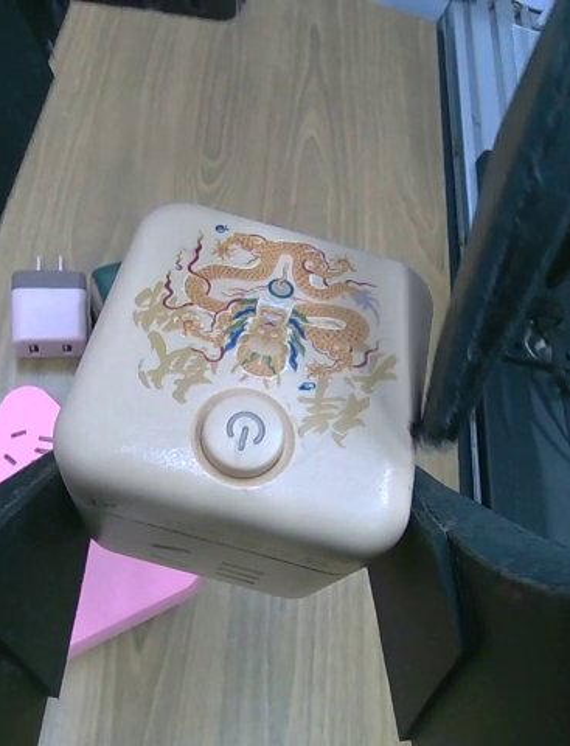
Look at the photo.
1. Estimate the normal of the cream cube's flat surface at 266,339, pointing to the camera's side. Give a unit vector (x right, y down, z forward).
(0.17, -0.45, -0.88)
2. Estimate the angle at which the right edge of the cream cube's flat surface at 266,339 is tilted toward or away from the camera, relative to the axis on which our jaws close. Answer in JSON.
{"direction": "away", "degrees": 7}
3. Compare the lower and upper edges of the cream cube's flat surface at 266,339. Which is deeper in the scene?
the upper edge
